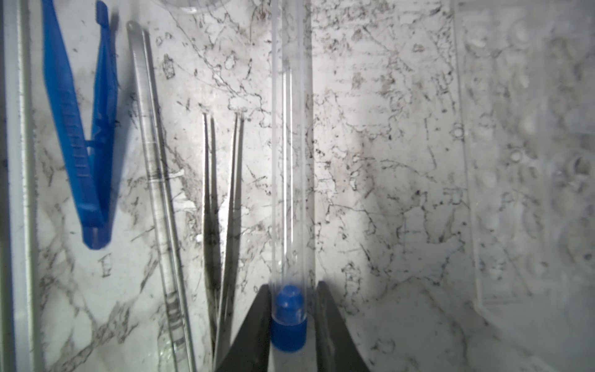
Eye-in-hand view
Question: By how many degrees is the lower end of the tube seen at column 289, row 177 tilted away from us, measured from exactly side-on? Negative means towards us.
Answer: -4

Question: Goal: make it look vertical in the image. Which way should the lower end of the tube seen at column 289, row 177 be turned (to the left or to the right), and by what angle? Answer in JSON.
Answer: {"turn": "none", "degrees": 0}

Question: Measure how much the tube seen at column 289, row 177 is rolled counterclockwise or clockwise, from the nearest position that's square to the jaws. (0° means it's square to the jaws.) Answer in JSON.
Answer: {"direction": "none", "degrees": 0}

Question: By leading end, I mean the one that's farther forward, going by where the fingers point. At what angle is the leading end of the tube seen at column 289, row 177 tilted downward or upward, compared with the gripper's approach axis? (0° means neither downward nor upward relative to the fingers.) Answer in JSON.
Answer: {"direction": "up", "degrees": 61}

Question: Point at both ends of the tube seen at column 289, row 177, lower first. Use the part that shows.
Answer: column 290, row 352 and column 287, row 0

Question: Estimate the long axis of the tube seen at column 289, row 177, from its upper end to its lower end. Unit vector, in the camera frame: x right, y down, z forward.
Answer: x=0.01, y=1.00, z=0.00

